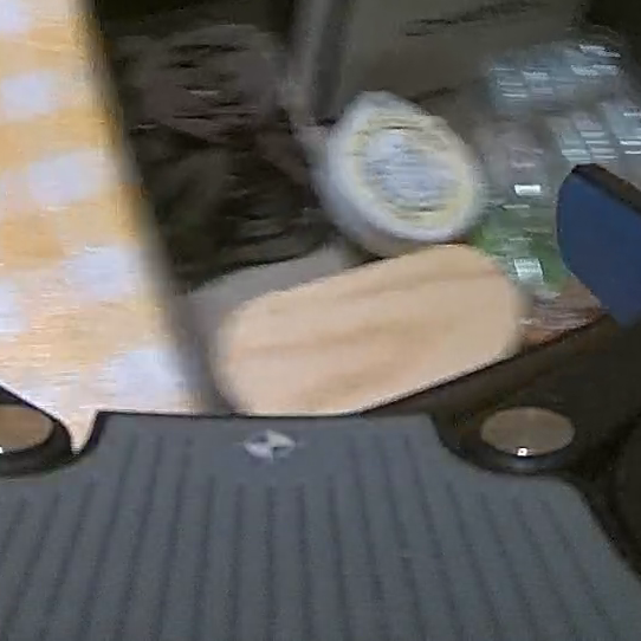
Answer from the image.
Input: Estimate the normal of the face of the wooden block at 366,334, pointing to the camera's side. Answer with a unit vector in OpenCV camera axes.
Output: (0.08, -0.29, -0.95)
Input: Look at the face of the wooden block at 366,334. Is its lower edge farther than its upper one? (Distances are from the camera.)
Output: No.
